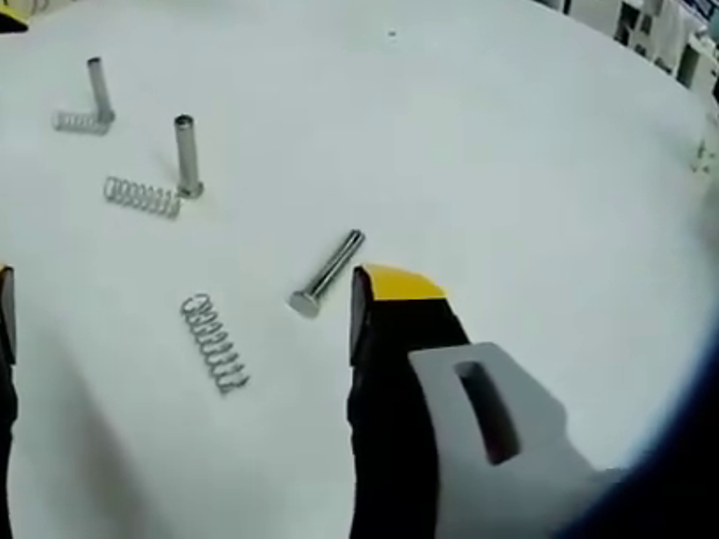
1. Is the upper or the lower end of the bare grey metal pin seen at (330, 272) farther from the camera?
upper
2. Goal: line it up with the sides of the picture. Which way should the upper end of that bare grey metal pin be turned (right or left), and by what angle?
turn it 38 deg left
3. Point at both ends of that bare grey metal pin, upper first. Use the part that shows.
(359, 231) and (297, 312)
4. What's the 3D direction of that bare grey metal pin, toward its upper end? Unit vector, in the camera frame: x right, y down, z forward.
[0.46, -0.69, 0.56]
